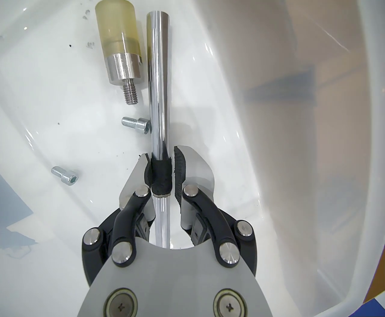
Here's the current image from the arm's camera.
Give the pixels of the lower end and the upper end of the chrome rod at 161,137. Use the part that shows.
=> 164,248 and 157,10
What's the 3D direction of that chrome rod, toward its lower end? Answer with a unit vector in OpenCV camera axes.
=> (-0.02, 0.95, 0.30)
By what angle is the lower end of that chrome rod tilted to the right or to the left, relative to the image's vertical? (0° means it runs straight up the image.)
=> right by 2 degrees
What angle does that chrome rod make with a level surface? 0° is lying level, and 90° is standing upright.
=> 4 degrees
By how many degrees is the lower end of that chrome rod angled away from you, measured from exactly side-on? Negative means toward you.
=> 15
